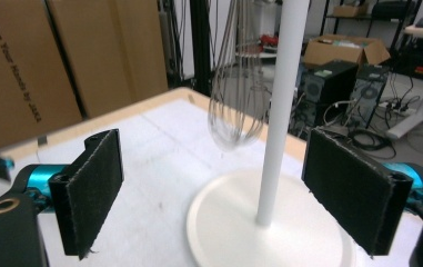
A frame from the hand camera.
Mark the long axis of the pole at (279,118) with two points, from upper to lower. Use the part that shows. (297,0) and (262,226)
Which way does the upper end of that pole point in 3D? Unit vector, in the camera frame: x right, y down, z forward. [-0.01, -0.84, -0.54]
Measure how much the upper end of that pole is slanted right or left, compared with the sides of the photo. 9° right.
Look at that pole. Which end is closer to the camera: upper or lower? Upper.
